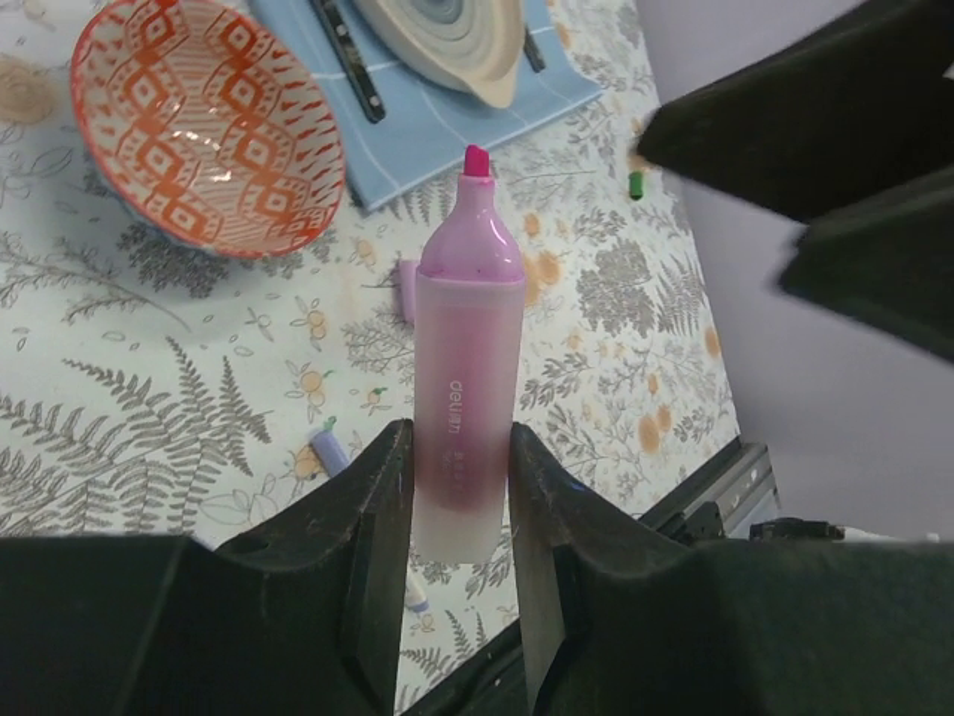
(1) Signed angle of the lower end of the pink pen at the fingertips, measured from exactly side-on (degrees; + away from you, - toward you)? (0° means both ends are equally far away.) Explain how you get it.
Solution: Ends: lower (454, 563); upper (478, 145)
Axis, upper to lower (right, down, forward): x=-0.06, y=0.93, z=0.37
Result: 24
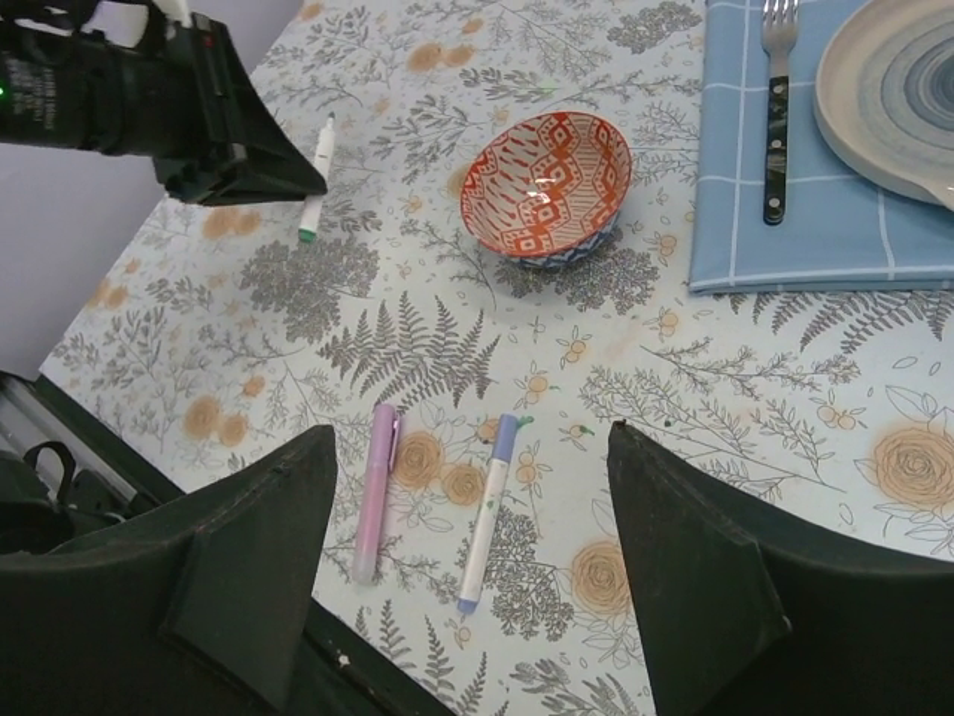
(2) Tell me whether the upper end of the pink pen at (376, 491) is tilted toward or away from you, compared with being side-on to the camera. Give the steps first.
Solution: Ends: upper (390, 404); lower (361, 583)
Axis, lower to upper (right, down, forward): x=0.11, y=-0.92, z=0.37
Result: away
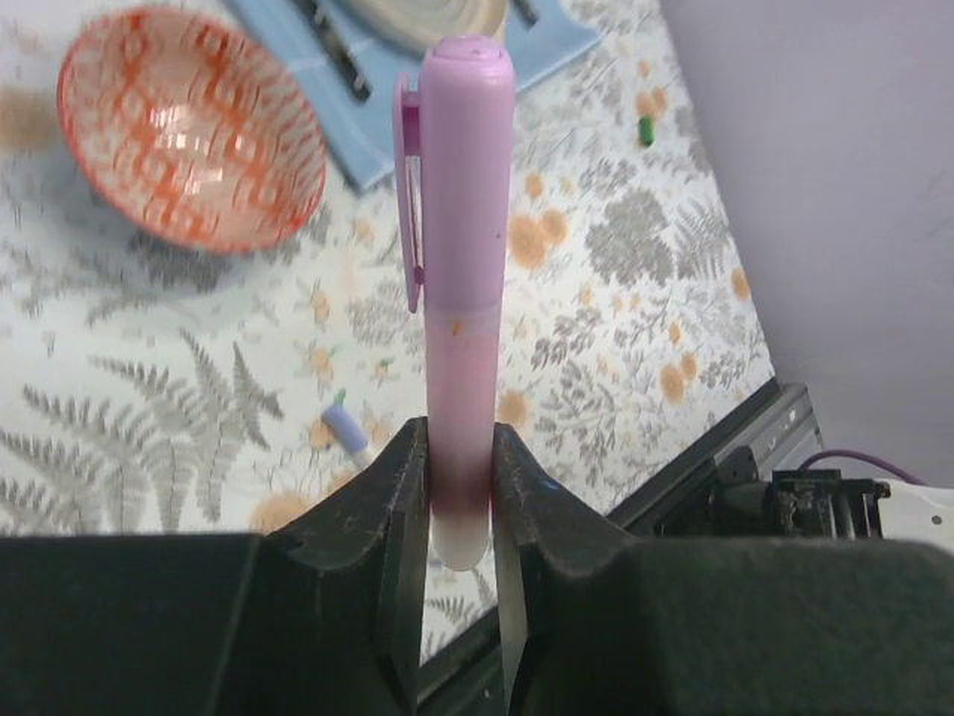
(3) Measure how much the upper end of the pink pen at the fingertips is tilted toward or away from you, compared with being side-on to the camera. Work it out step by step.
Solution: Ends: upper (458, 36); lower (462, 569)
Axis, lower to upper (right, down, forward): x=0.01, y=-0.82, z=-0.57
Result: toward by 37°
